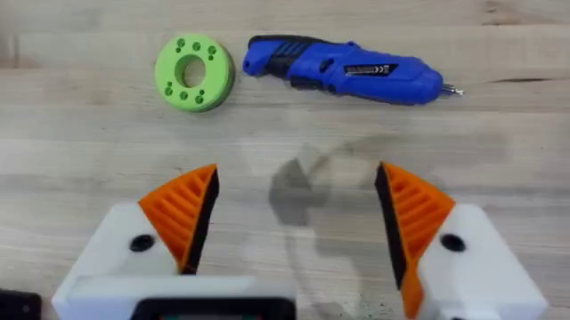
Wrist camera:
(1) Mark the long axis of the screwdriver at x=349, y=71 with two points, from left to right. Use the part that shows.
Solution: x=244, y=50 and x=463, y=93
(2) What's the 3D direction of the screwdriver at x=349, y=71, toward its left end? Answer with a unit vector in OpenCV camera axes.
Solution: (-0.95, -0.24, 0.18)
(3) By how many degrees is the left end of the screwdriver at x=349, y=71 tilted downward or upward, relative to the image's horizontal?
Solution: 11° upward.
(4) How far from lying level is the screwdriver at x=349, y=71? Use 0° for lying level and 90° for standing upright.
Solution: 2°.
